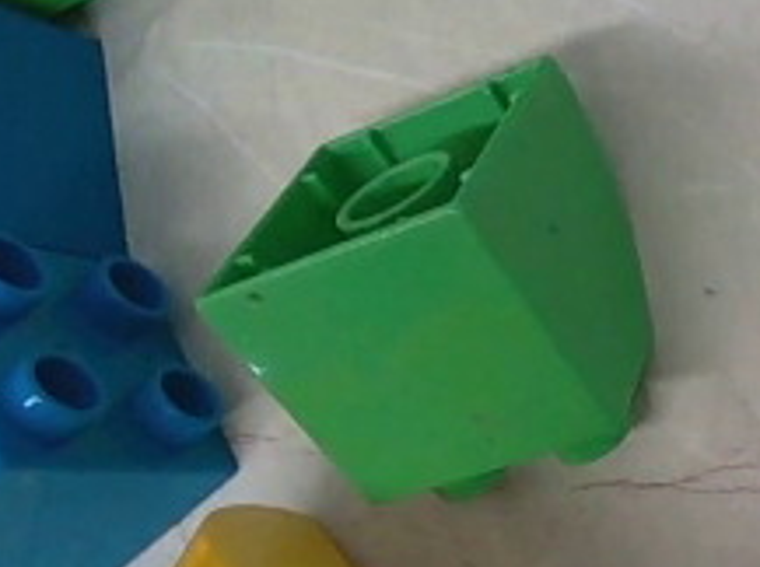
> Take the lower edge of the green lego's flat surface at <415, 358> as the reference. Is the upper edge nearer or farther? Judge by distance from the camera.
nearer
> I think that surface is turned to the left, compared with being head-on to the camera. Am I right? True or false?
true
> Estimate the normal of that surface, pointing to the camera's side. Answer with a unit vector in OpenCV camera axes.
[-0.35, 0.56, -0.75]
